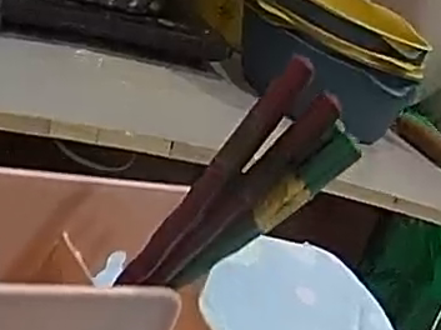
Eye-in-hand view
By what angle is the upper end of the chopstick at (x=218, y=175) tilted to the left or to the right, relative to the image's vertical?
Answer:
To the right by 39 degrees
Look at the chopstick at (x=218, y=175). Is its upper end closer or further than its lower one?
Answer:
Closer
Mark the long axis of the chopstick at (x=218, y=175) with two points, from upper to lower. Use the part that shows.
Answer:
(x=307, y=61) and (x=122, y=286)
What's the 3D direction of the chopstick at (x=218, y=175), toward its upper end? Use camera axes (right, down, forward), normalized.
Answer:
[0.65, -0.73, -0.20]
